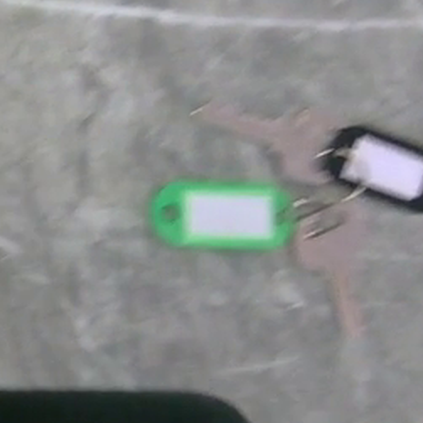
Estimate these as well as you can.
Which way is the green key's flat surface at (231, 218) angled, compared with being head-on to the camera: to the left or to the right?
To the right

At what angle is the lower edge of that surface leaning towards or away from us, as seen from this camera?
2 degrees away from us

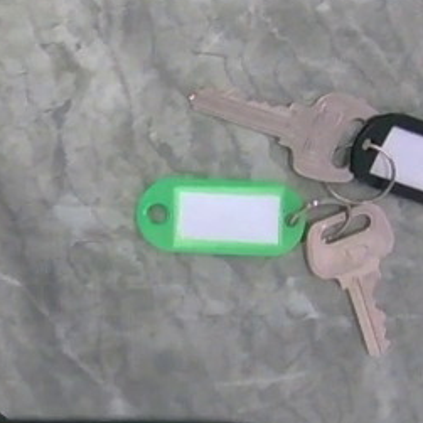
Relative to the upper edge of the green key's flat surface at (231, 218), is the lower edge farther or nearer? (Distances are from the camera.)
Farther

